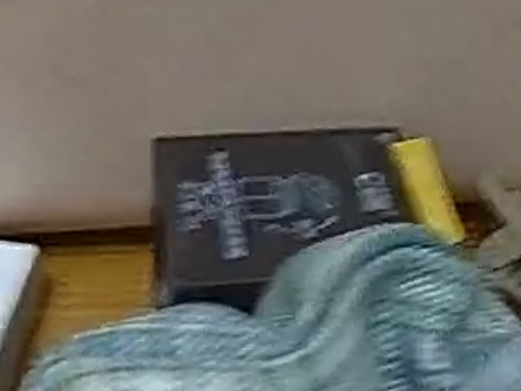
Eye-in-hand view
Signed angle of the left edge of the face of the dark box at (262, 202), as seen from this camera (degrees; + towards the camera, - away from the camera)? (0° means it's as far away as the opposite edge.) 5
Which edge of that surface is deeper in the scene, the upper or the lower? The upper edge
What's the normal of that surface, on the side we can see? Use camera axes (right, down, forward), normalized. [0.06, -0.74, -0.67]
